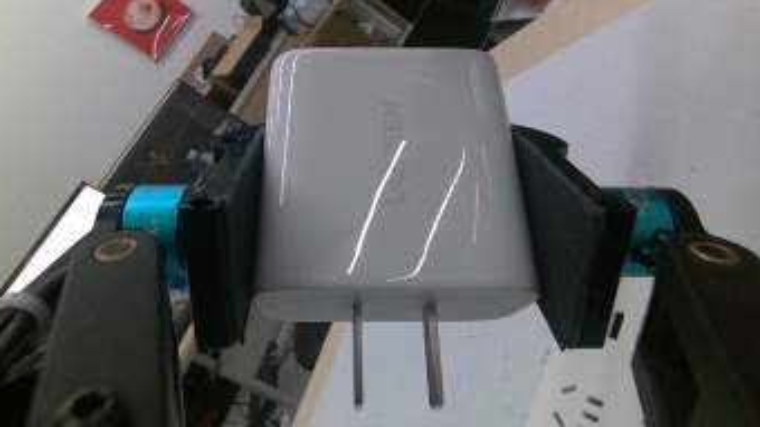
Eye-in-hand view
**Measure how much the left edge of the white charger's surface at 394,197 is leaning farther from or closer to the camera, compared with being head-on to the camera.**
6 deg closer to the camera.

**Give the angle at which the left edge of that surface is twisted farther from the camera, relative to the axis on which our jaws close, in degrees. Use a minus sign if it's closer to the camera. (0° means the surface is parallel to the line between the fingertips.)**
0

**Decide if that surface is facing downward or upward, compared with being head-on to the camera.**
Upward.

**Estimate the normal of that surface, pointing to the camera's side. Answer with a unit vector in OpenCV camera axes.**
x=0.07, y=-0.37, z=-0.93

